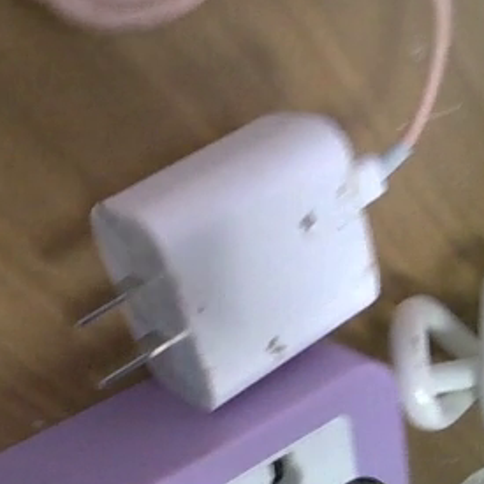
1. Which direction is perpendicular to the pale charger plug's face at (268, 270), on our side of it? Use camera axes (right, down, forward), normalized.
(0.60, 0.17, -0.78)
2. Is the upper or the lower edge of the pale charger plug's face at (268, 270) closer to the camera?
upper
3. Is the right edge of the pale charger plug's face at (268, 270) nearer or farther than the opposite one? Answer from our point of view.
farther
